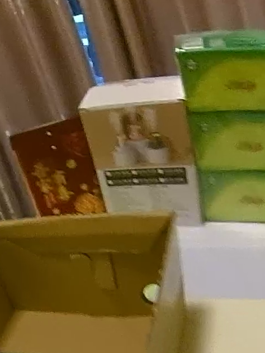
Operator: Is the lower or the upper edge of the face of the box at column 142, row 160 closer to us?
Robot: upper
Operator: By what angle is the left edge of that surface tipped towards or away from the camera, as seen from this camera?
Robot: away by 10 deg
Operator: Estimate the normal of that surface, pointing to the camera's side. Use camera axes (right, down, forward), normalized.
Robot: (-0.18, 0.46, -0.87)
